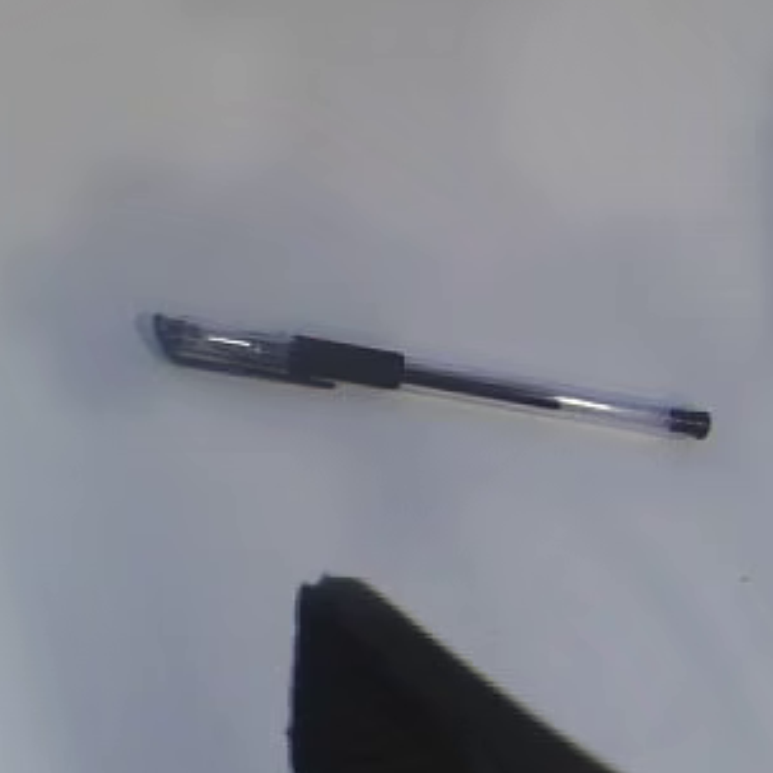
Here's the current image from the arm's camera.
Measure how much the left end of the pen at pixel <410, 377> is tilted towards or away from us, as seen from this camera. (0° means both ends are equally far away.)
23 deg towards us

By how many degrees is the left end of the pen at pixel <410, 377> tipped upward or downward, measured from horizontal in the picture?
9 deg upward

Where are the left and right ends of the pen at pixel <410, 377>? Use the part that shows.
<150, 337> and <711, 424>

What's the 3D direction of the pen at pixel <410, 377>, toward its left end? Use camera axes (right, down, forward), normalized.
x=-0.92, y=-0.14, z=-0.36

